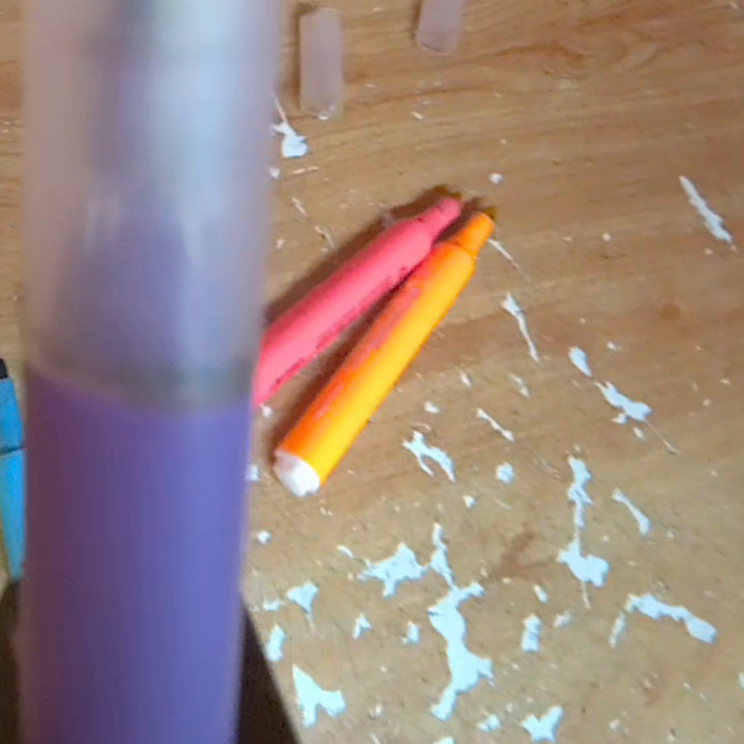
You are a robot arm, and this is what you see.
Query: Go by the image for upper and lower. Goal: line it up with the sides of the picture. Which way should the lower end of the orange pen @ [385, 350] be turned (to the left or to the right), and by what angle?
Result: Turn it right by 37°.
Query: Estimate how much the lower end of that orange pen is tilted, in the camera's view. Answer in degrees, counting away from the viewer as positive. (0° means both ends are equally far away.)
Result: -28
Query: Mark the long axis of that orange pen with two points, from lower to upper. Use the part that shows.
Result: [284, 485] and [488, 213]
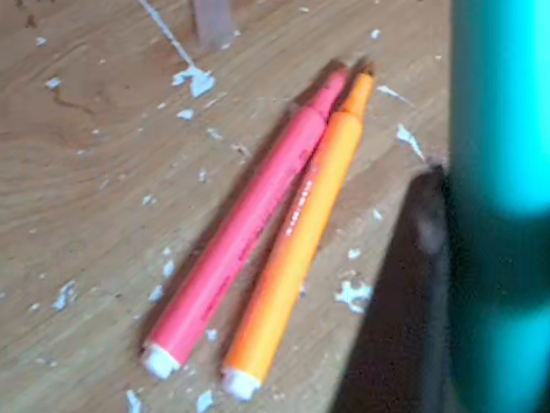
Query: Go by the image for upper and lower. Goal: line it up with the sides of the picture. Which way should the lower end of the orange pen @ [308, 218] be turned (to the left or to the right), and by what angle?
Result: Turn it right by 23°.
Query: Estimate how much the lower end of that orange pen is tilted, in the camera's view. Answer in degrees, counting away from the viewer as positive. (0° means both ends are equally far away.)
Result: -14
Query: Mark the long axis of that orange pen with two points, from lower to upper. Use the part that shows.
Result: [233, 397] and [369, 70]
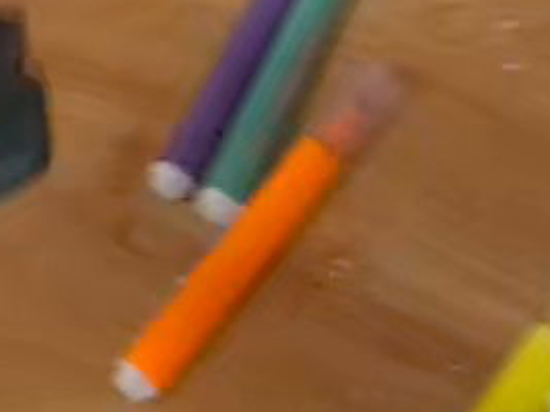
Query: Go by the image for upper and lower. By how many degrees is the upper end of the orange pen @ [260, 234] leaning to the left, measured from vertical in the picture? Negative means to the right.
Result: -39
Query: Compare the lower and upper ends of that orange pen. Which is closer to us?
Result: Lower.
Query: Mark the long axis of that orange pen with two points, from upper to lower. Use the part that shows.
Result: [394, 70] and [127, 397]
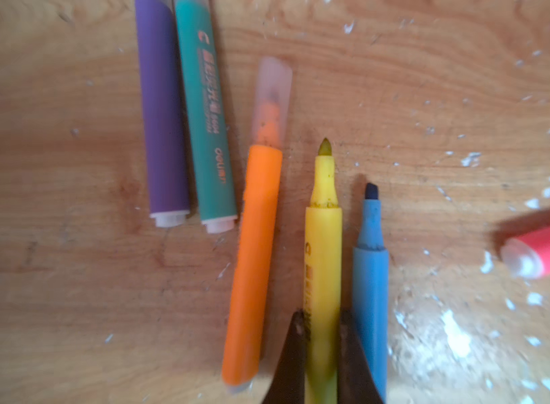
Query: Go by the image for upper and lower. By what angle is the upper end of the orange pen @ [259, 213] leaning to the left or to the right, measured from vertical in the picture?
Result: Right by 6°.
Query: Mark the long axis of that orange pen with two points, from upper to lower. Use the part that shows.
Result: [276, 58] and [239, 391]
